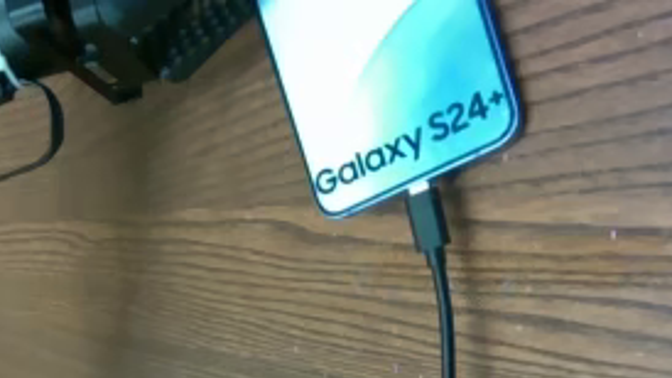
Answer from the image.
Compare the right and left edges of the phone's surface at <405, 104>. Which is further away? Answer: left
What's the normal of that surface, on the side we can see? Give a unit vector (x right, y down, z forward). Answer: (-0.71, 0.05, -0.70)
